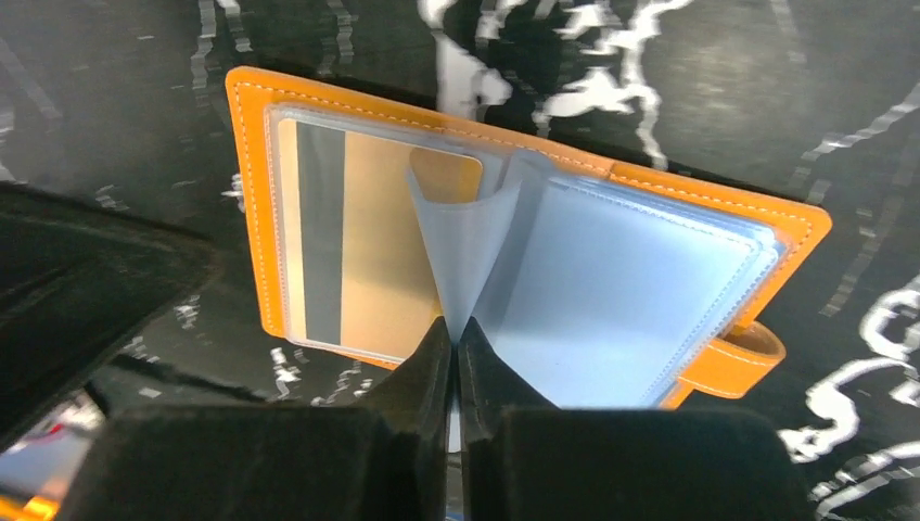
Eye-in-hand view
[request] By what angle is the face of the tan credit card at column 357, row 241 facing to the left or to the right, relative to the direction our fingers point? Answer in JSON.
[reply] {"direction": "left", "degrees": 12}
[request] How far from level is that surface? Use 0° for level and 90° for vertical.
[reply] 5°.
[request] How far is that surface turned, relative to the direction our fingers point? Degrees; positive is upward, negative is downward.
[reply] 13
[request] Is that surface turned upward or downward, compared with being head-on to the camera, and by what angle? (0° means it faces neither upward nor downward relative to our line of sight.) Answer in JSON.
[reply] {"direction": "down", "degrees": 37}
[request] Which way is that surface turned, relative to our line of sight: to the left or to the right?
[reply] Left.
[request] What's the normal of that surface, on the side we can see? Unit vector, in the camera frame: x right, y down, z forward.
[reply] x=-0.20, y=0.59, z=-0.78
